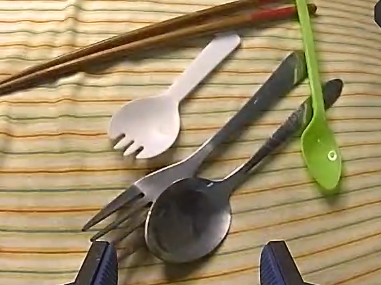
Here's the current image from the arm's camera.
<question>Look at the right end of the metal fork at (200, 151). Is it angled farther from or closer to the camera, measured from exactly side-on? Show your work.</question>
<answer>Ends: right (310, 62); left (90, 240)
Axis, left to right (right, down, forward): (0.69, -0.54, 0.49)
Result: Farther from the camera</answer>
